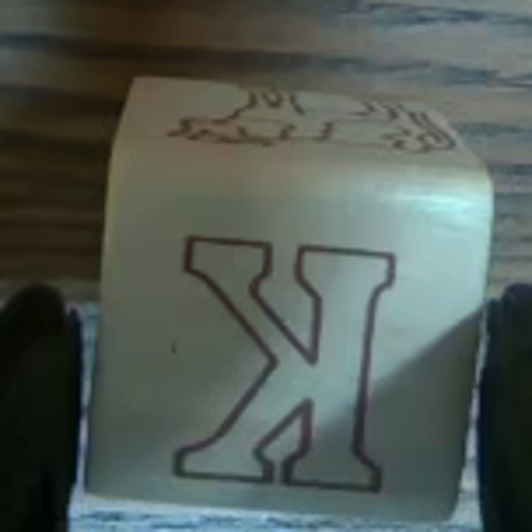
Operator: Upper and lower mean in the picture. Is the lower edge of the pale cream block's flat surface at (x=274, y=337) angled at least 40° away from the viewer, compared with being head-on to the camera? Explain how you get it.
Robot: Normal (right, down, forward): [0.02, 0.32, -0.95]
Result: Nope
